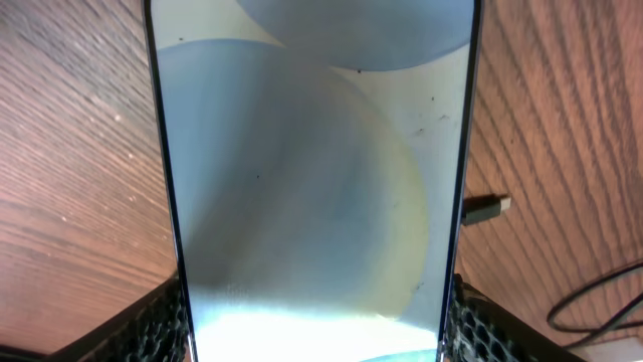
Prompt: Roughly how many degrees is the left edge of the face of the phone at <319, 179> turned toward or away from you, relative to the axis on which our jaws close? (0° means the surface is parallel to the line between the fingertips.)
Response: 0°

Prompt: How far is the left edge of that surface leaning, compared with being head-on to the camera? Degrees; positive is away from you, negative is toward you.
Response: 1

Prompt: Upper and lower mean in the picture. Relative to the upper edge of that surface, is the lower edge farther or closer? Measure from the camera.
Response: farther

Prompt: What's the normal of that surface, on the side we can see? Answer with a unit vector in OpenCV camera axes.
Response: (-0.01, 0.28, -0.96)

